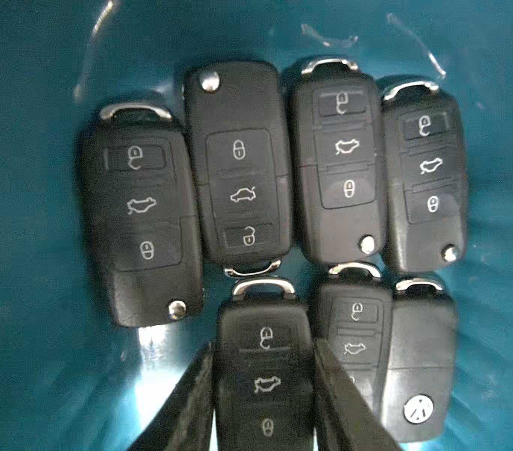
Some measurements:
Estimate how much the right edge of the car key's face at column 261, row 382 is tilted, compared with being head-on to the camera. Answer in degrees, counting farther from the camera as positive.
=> 1
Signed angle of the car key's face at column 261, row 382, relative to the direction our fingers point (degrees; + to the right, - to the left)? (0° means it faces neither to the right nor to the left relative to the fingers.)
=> 2
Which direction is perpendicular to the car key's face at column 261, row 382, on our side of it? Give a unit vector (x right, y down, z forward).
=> (0.00, -0.07, -1.00)
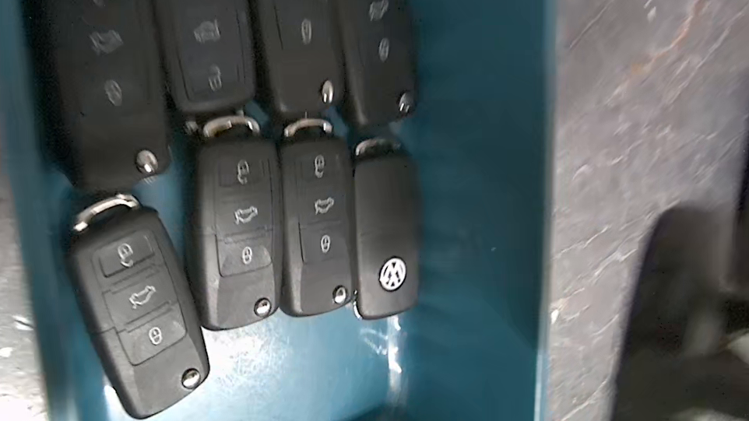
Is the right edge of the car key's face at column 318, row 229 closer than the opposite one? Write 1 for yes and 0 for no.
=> 0
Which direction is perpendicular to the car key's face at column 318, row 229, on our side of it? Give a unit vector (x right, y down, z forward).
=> (0.61, 0.14, -0.78)
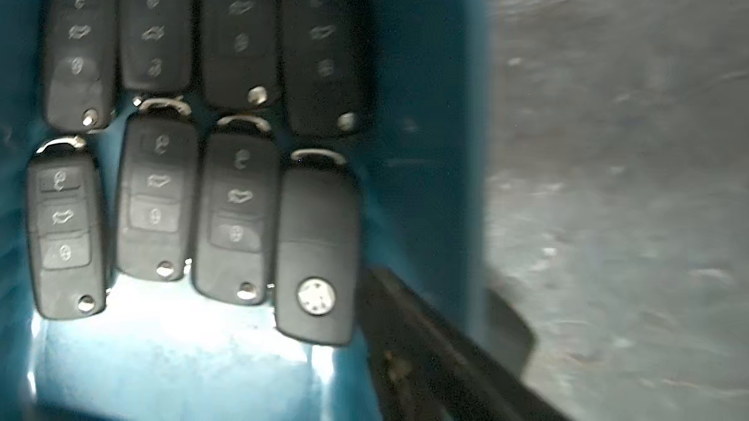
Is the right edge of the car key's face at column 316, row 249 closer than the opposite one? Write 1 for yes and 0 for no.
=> 0
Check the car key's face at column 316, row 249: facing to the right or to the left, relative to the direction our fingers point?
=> Left
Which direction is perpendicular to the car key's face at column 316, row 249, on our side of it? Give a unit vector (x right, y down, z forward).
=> (0.28, 0.21, -0.94)
